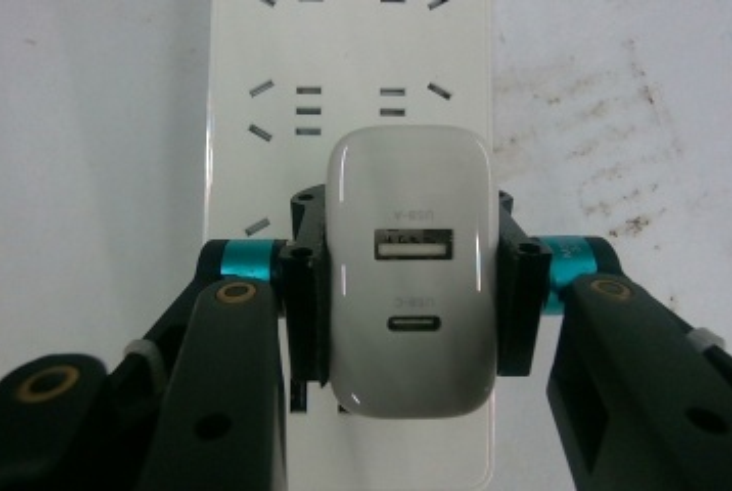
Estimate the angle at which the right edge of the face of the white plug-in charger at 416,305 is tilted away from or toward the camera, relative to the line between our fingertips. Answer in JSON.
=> {"direction": "toward", "degrees": 2}
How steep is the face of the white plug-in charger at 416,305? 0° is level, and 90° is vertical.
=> 5°
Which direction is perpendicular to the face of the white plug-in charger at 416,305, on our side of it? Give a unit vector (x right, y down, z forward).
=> [-0.01, 0.02, -1.00]
